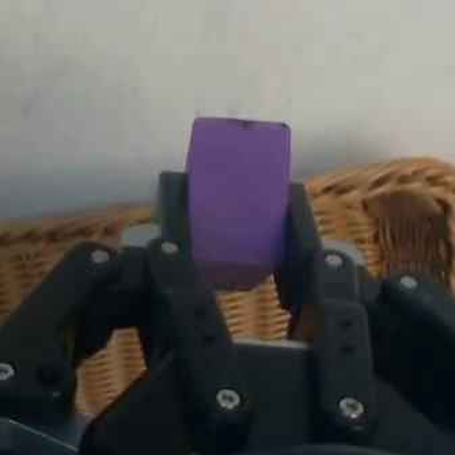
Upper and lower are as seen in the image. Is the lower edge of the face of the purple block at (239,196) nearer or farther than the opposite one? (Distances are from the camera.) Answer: nearer
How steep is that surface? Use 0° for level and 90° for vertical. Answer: 47 degrees
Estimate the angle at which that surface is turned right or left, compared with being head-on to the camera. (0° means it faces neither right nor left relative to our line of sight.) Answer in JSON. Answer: {"direction": "right", "degrees": 9}
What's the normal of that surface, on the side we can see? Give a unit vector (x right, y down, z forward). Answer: x=0.14, y=-0.33, z=-0.94
